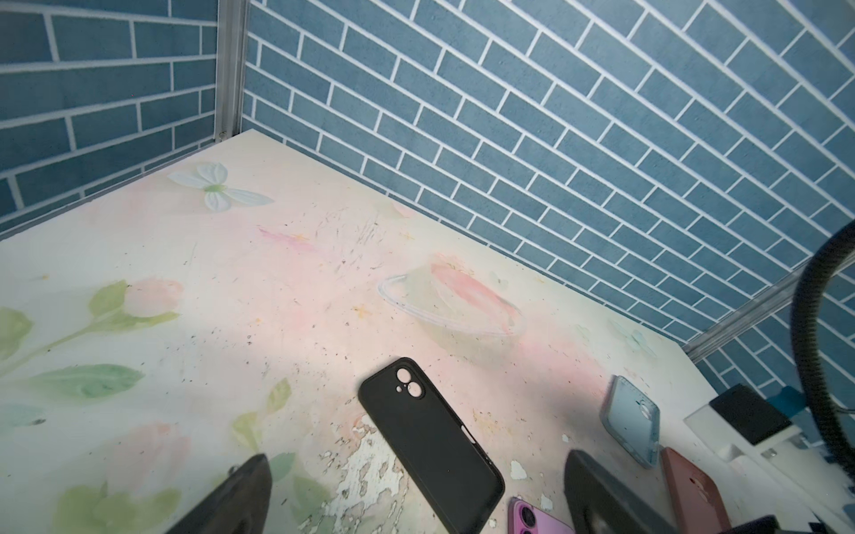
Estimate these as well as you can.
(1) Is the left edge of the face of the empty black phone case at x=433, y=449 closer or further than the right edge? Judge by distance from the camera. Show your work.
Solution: Normal (right, down, forward): [0.44, -0.75, -0.50]
Result: Closer.
